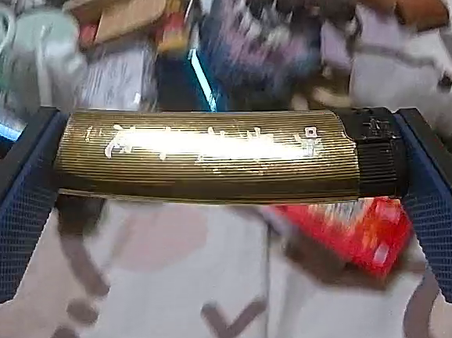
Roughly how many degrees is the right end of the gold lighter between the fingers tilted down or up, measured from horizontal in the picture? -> 0 deg.
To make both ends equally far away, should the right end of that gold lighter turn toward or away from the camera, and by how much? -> Turn it away from the camera by 3 deg.
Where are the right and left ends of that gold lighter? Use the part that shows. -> <405, 153> and <55, 151>
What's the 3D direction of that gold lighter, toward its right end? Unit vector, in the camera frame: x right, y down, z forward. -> (1.00, 0.01, -0.05)
